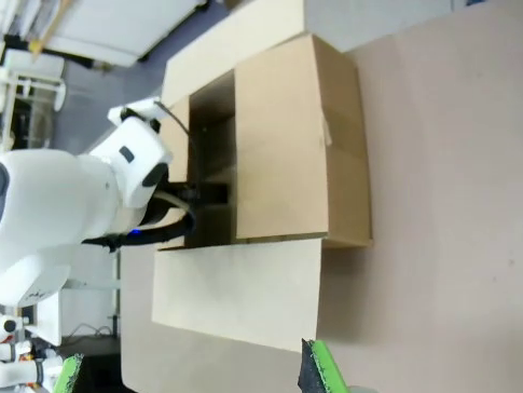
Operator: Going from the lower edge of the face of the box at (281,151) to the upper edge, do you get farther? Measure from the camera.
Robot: Yes.
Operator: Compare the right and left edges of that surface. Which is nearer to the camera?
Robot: Right.
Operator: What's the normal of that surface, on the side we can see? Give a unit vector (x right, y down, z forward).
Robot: (-0.65, -0.12, -0.75)
